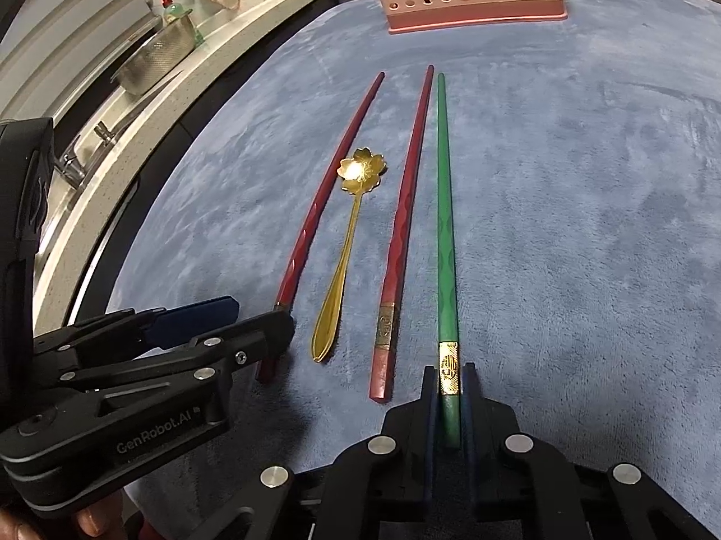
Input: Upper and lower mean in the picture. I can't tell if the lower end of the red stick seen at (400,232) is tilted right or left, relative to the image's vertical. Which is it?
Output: Left
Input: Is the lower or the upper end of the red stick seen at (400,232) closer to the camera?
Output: The lower end
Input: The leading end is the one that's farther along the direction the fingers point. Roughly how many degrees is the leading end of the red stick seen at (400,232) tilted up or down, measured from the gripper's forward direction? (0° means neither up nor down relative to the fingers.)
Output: Up by 48°
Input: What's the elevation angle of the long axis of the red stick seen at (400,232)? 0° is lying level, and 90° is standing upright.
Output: 1°
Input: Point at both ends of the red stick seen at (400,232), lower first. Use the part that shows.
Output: (380,402) and (431,65)
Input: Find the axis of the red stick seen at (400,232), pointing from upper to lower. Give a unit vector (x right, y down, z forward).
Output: [-0.16, 0.86, -0.48]
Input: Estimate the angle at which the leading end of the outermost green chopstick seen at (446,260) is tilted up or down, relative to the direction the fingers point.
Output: Up by 48°
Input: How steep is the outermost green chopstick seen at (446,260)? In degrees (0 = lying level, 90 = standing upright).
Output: 1°
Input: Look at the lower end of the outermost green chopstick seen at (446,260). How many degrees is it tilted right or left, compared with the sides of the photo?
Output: Right by 2°
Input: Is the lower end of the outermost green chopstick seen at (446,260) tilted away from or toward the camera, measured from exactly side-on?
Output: Toward the camera
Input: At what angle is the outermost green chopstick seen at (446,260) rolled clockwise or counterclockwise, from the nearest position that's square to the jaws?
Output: Counterclockwise by 2°
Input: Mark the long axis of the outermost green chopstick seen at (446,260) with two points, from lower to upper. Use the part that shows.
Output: (452,448) and (441,73)
